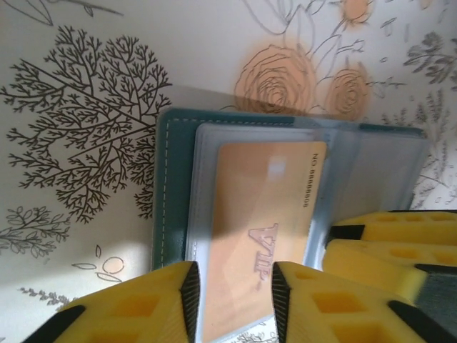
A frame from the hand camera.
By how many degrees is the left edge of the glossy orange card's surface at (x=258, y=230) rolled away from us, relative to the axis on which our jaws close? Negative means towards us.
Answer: -31
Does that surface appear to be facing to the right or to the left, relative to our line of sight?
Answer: Right
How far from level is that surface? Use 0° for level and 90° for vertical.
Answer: 3 degrees
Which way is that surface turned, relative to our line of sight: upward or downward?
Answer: Down
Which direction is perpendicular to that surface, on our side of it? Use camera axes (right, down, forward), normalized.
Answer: x=0.50, y=0.29, z=-0.82
